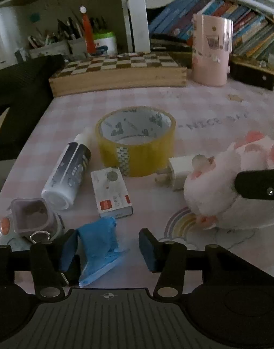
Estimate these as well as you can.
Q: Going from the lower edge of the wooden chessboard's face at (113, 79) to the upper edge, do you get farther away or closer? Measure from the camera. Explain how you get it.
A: Normal (right, down, forward): x=0.01, y=0.62, z=-0.78
Result: closer
